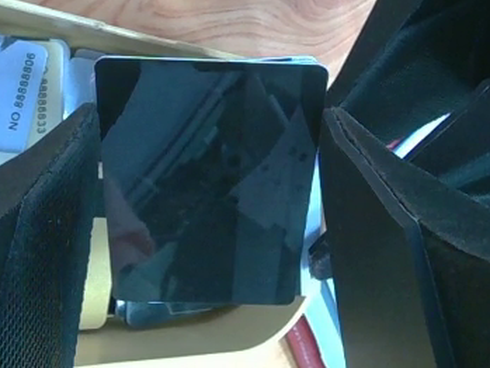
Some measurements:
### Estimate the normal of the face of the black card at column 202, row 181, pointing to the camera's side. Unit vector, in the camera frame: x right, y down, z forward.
(0.04, 0.57, -0.82)

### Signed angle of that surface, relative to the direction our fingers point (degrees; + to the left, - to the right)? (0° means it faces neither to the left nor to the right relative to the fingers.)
-1

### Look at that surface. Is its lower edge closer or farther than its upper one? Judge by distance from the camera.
Farther.

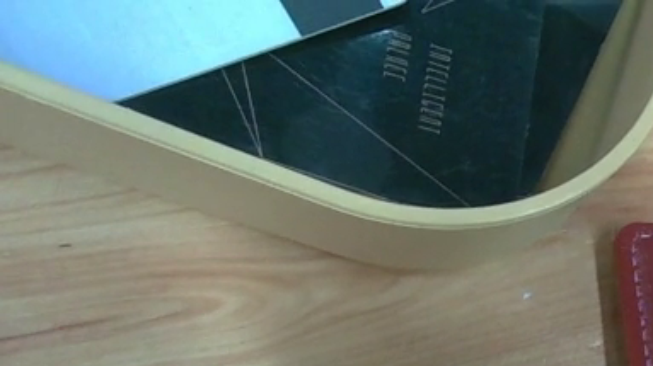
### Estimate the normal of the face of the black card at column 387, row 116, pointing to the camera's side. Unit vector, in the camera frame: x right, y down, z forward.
(-0.04, -0.27, -0.96)

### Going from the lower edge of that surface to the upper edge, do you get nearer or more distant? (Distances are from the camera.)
More distant.

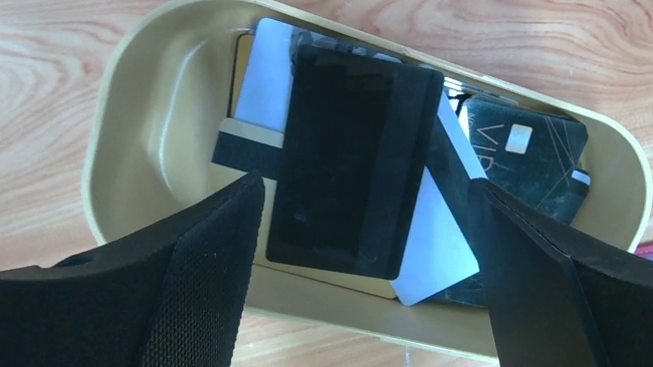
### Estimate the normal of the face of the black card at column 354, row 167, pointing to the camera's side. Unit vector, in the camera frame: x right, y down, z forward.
(-0.06, 0.34, -0.94)

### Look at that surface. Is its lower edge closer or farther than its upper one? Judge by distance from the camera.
Farther.

